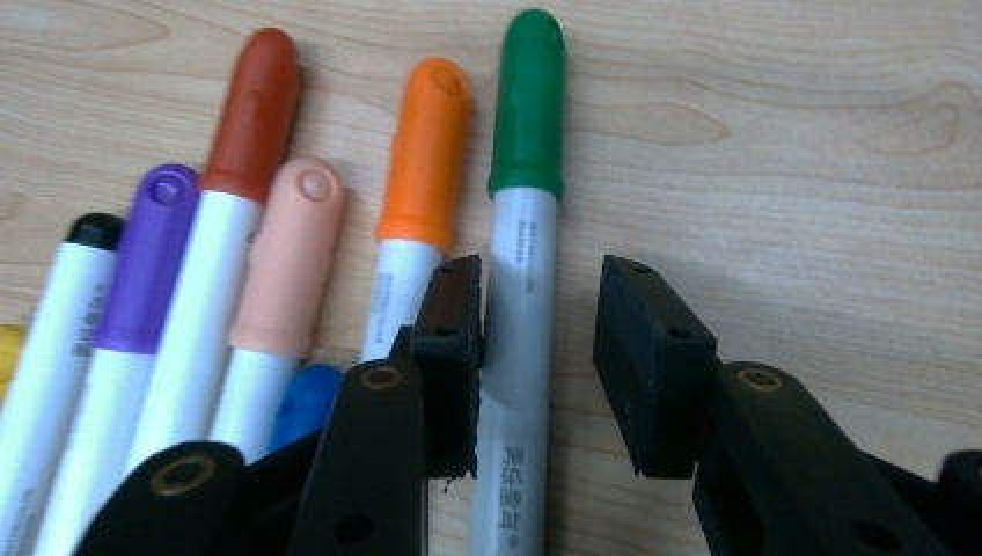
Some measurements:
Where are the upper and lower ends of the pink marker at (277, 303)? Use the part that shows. (319, 162) and (233, 457)
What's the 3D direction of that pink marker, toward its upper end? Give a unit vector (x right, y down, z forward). [0.21, -0.96, 0.18]
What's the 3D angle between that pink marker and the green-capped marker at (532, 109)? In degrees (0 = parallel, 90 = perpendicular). 9 deg
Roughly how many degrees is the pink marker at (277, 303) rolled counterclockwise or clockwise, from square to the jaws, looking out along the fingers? 13 deg CW
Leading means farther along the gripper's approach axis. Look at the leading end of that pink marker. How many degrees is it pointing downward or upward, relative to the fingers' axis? 61 deg up
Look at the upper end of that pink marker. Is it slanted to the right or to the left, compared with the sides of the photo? right
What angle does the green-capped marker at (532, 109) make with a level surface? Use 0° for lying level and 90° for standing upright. 3 deg
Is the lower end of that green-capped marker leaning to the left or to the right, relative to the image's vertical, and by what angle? 3 deg left
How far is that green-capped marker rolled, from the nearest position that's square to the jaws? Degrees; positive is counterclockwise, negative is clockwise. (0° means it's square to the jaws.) -5
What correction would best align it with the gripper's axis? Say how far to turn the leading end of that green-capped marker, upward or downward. turn it 58 deg down
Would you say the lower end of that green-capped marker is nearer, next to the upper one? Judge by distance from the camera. yes
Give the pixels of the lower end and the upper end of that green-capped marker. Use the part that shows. (527, 197) and (538, 10)
